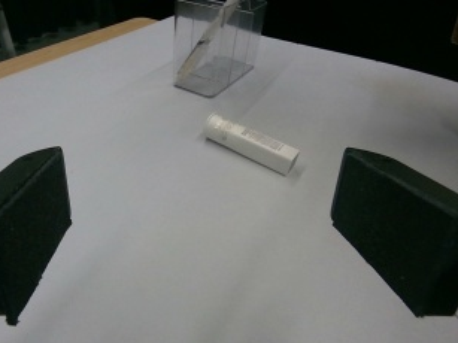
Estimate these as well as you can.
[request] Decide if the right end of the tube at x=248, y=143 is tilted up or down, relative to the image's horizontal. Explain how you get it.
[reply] Ends: right x=294, y=164; left x=204, y=123
Result: Down.
